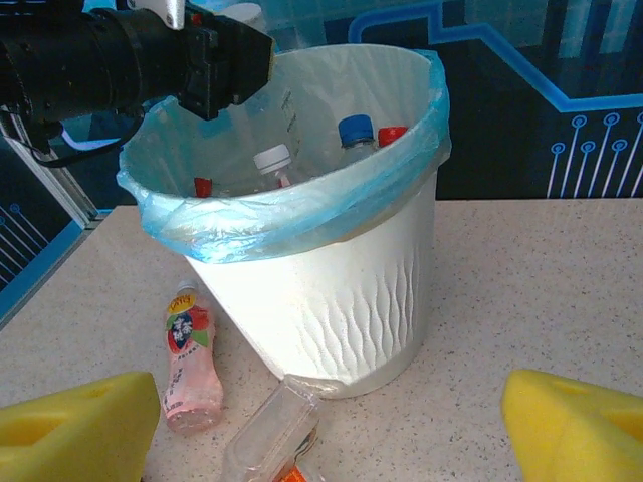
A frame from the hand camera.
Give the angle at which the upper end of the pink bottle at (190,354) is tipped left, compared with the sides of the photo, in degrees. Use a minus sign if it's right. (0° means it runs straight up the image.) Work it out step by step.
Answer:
Ends: upper (185,281); lower (195,433)
Result: 4
